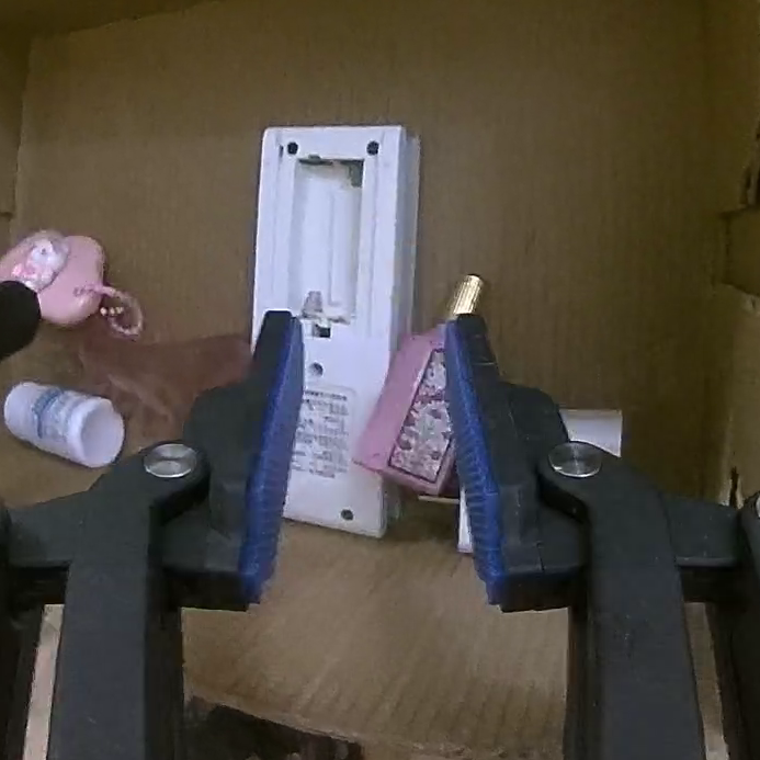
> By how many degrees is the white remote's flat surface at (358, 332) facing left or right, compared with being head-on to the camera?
Left by 25°.
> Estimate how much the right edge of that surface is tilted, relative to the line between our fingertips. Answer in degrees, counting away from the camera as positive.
-24
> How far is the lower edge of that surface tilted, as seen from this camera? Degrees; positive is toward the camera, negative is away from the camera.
-6
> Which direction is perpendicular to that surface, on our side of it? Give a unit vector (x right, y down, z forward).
[-0.40, 0.16, -0.90]
